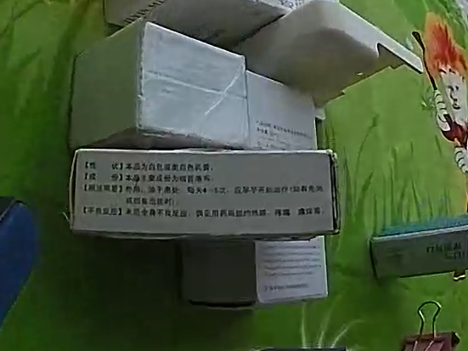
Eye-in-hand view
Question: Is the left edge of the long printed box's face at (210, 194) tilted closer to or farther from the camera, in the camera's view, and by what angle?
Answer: farther by 3°

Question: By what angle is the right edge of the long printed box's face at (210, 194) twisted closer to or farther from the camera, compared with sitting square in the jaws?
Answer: farther by 1°

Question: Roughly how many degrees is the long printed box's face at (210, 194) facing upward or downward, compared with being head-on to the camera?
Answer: up by 7°

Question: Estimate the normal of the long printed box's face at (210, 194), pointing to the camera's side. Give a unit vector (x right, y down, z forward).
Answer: [0.00, -0.16, -0.99]

